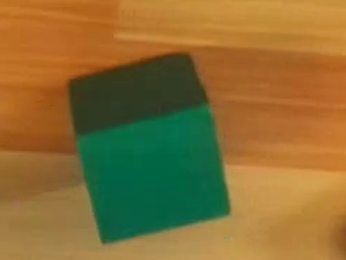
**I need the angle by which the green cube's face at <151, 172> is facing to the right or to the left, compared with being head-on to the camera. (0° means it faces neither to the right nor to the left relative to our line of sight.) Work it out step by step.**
Normal (right, down, forward): (0.06, 0.37, -0.93)
Result: To the right by 3°.

